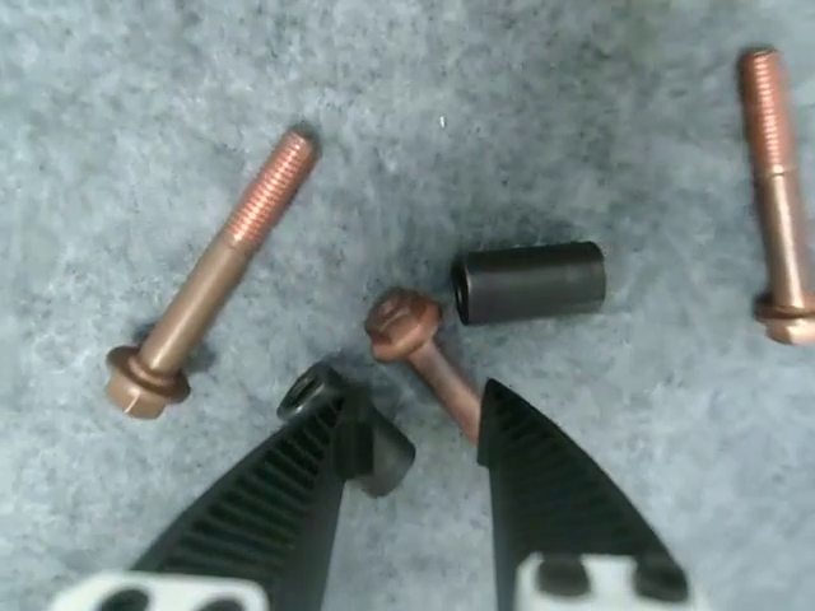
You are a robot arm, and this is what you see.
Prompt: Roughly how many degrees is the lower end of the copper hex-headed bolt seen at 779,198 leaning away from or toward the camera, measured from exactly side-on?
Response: 12° away from the camera.

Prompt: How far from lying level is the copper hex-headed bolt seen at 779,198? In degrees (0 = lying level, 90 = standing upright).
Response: 5°.

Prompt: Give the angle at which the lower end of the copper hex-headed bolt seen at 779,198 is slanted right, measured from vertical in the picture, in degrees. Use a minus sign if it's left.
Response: 8

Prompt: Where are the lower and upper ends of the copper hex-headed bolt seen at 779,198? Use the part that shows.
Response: 797,343 and 758,48

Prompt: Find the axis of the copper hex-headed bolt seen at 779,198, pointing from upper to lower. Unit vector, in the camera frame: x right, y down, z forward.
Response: (0.27, 0.93, 0.23)

